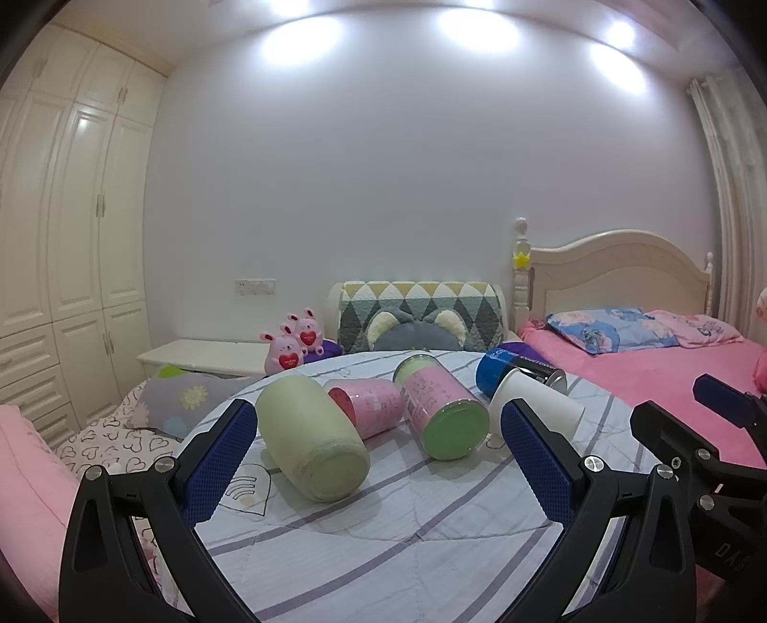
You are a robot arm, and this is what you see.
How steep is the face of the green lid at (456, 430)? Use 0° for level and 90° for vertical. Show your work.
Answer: Normal (right, down, forward): (0.18, 0.12, -0.98)
Up: (-0.01, -0.99, -0.14)
Result: 89 degrees
